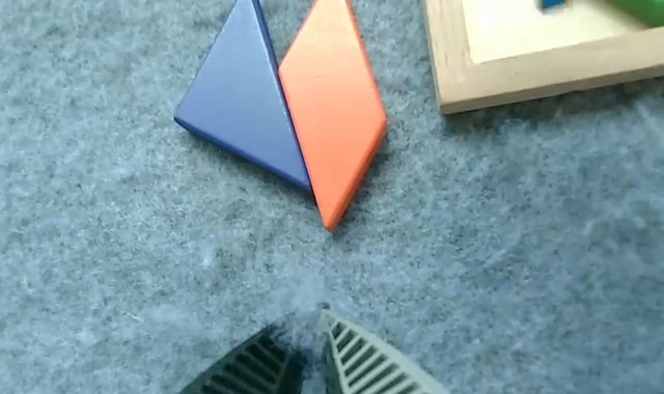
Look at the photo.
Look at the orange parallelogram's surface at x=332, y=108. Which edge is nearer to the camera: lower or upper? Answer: Lower
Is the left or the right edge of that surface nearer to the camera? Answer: Right
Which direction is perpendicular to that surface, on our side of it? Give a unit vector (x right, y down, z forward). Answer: x=-0.14, y=-0.17, z=-0.98
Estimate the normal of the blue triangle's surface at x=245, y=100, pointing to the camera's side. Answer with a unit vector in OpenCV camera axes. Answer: x=-0.15, y=-0.19, z=-0.97
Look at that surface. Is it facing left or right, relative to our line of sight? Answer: Left
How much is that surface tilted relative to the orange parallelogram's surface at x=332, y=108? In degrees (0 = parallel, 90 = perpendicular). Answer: 1 degree
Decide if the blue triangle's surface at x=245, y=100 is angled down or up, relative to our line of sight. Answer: Up
